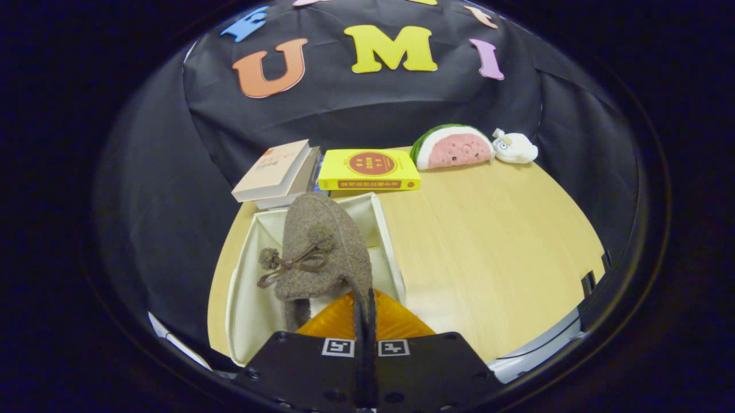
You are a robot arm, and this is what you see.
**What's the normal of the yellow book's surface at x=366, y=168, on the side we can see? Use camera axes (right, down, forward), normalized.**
x=0.05, y=-0.67, z=-0.74

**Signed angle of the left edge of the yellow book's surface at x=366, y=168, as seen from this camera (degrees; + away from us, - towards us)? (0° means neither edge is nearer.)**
-5

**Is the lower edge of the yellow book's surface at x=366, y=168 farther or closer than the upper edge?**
Closer.

